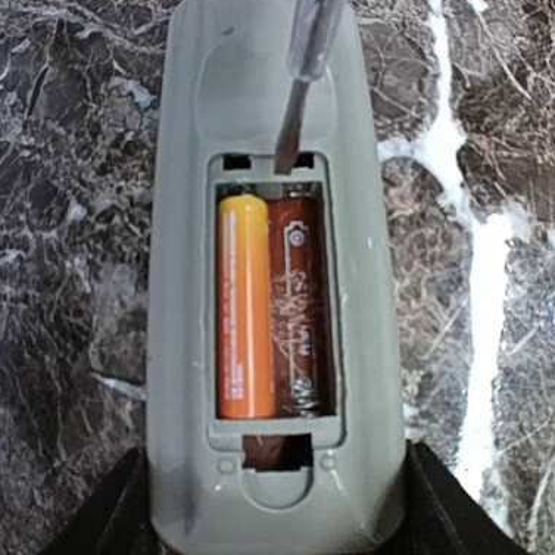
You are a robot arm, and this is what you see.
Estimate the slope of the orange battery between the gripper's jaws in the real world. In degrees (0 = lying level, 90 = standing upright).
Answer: 2 degrees
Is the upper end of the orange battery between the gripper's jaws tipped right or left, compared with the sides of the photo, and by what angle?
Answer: Left by 1 degree
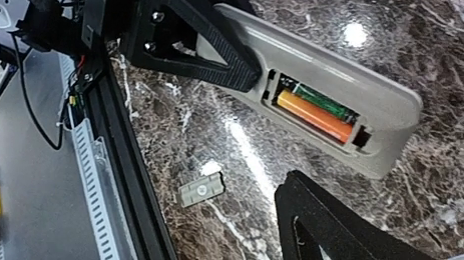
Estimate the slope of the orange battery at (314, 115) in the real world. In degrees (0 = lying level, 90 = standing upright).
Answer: 10 degrees
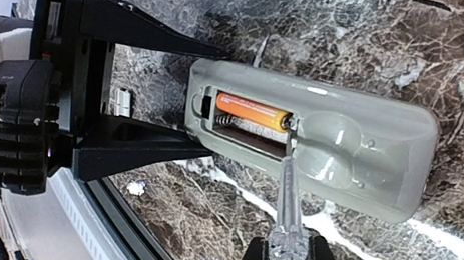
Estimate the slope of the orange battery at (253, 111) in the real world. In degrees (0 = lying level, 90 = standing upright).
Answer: 1 degree
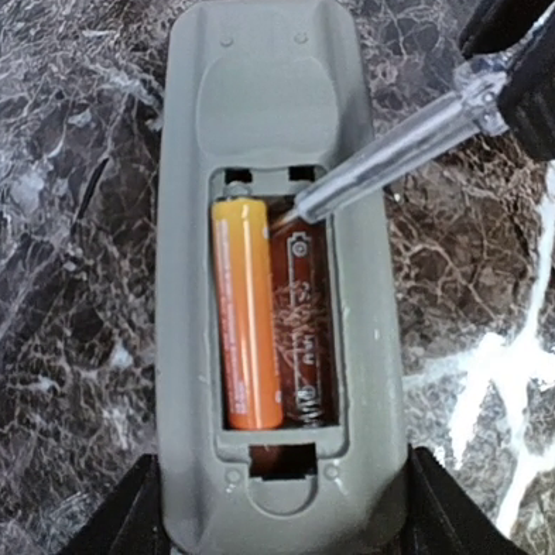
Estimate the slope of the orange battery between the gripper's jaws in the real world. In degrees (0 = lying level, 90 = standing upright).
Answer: 5 degrees
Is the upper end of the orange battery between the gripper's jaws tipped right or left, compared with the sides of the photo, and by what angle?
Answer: Left by 5 degrees
